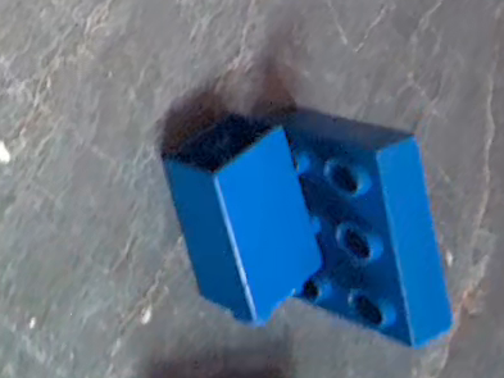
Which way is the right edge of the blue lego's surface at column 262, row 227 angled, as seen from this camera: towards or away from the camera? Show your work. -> Normal (right, down, forward): (0.81, 0.18, -0.56)
Result: Away
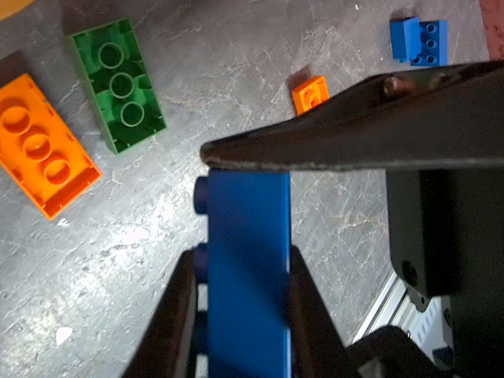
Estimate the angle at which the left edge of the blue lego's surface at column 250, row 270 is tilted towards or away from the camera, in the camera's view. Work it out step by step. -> Normal (right, down, forward): (-0.10, 0.21, -0.97)
Result: 7 deg away
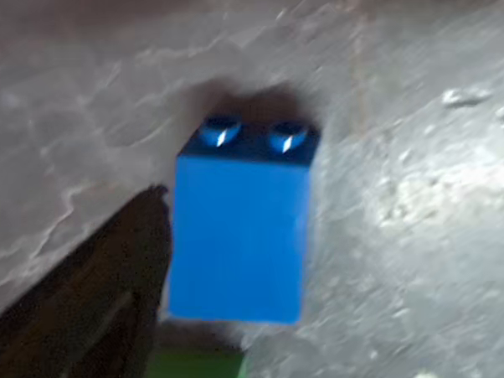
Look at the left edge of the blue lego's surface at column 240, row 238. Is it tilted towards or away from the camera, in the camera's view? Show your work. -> Normal (right, down, forward): (-0.25, 0.52, -0.82)
Result: Away
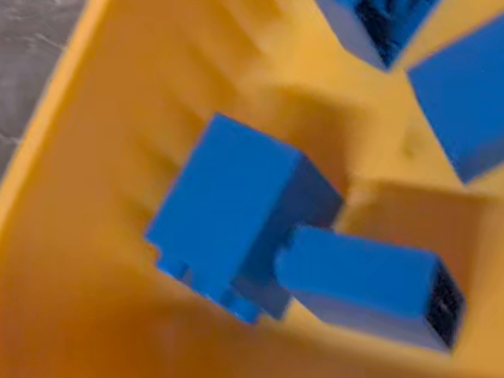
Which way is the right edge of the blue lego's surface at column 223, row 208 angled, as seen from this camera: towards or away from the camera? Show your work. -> Normal (right, down, forward): (-0.47, -0.42, -0.78)
Result: Towards
